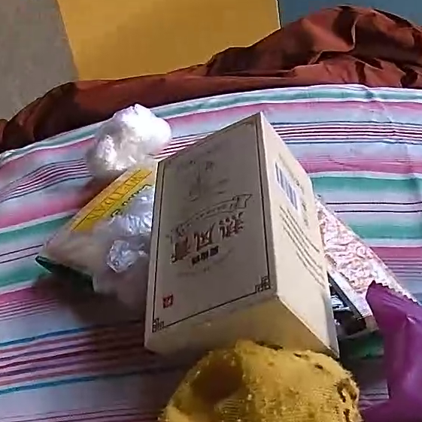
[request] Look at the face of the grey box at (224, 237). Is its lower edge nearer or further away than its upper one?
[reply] nearer
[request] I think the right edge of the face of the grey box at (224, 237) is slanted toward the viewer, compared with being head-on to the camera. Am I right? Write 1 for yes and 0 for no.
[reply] 1
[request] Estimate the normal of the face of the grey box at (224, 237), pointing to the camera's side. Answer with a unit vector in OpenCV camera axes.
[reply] (-0.58, -0.55, -0.60)
